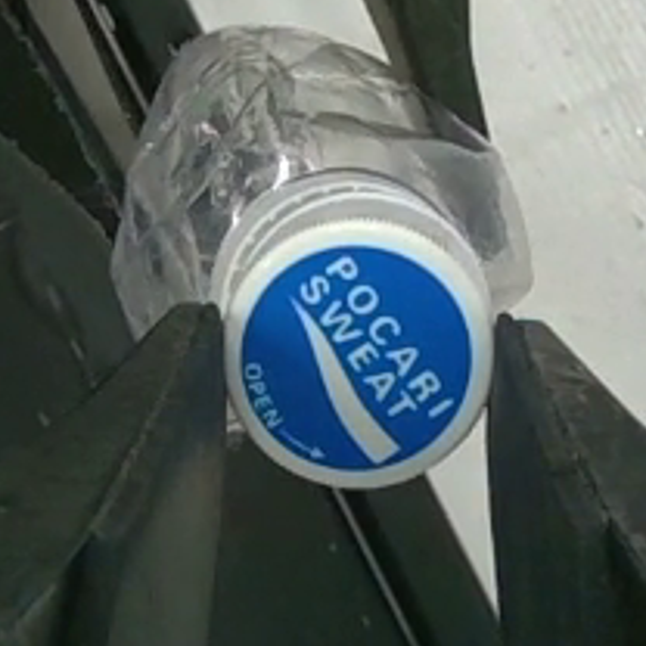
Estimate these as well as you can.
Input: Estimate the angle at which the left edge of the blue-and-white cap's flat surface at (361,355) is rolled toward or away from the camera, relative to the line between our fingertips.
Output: 4° toward the camera.
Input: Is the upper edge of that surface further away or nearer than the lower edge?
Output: Nearer.
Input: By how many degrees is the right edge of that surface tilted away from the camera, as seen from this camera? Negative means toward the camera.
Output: 3
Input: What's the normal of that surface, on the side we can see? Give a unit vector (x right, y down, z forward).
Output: [0.03, 0.25, -0.97]
